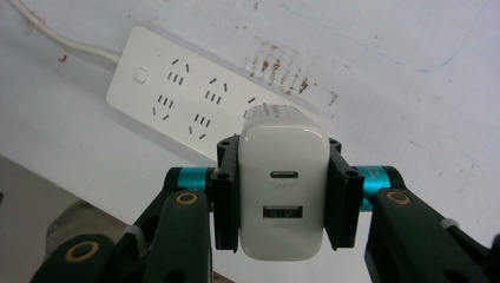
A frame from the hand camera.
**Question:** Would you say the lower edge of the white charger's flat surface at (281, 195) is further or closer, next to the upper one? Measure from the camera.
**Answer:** further

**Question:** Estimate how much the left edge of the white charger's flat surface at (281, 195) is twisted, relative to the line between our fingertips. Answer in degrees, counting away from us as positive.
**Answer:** 1

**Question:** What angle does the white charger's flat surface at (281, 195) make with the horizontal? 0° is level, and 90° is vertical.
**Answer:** 9 deg

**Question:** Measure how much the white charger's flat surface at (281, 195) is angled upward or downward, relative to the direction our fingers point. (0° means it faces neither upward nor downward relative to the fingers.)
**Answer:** upward by 4 deg

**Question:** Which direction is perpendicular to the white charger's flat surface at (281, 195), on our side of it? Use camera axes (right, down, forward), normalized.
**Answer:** (-0.01, 0.24, -0.97)

